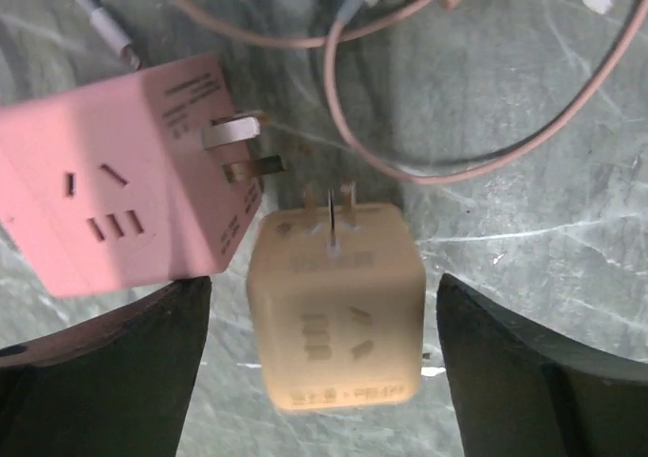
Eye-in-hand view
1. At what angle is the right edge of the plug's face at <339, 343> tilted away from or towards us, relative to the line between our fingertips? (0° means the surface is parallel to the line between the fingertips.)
away by 2°
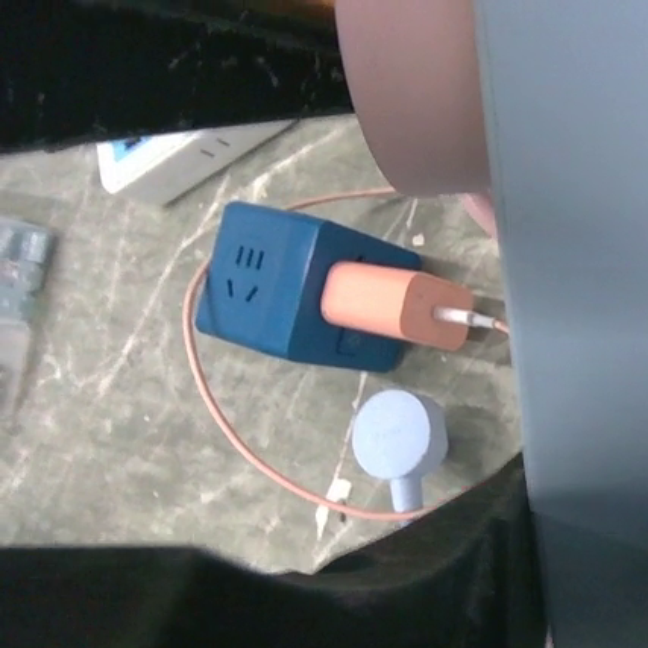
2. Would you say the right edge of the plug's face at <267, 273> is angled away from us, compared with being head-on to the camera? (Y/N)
N
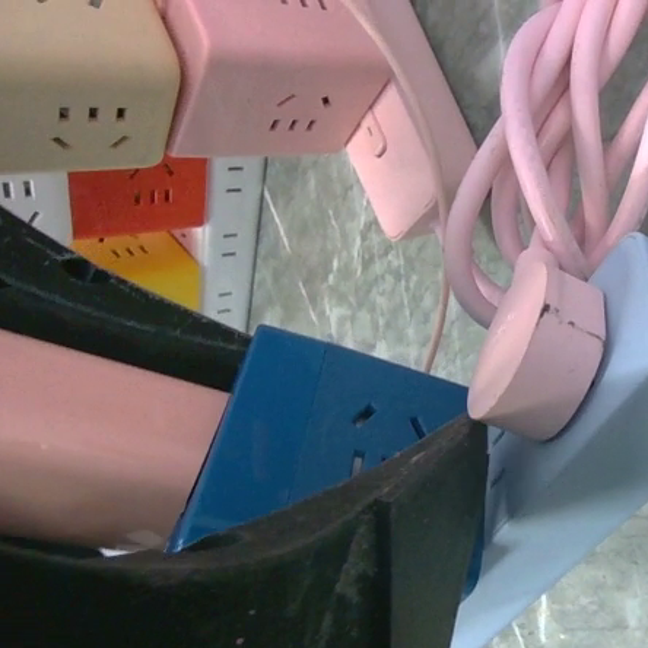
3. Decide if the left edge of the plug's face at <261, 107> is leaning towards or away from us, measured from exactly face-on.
towards
